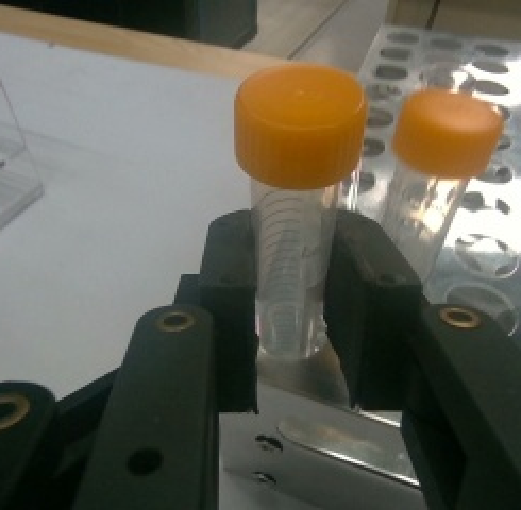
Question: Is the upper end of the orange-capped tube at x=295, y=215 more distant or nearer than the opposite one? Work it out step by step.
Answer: Ends: upper x=305, y=65; lower x=286, y=357
Axis, lower to upper (right, down, forward): (-0.02, -0.62, -0.78)
Result: nearer

